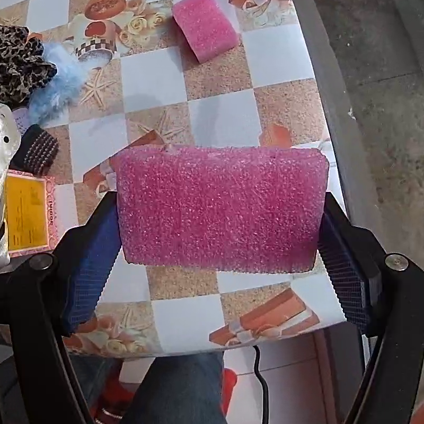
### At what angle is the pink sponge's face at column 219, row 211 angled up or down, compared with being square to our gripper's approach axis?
9° up.

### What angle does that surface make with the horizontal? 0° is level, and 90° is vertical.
20°.

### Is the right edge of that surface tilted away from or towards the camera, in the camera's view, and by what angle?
6° towards the camera.

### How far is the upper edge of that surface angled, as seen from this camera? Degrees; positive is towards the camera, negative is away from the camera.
23

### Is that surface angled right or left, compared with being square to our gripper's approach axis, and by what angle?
6° left.

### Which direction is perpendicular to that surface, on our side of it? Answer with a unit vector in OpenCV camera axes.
x=-0.12, y=0.40, z=-0.91

